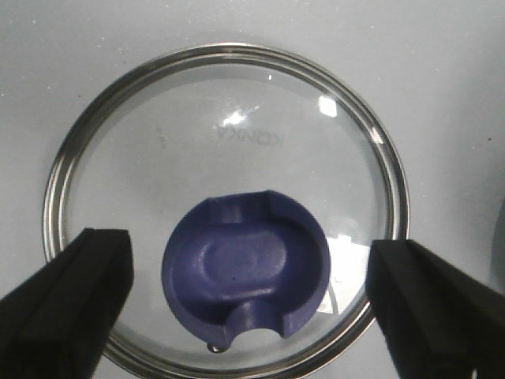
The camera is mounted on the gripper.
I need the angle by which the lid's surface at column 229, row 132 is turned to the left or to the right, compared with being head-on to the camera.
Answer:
3 degrees right
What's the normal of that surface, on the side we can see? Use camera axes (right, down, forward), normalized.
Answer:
[0.12, 0.18, -0.98]
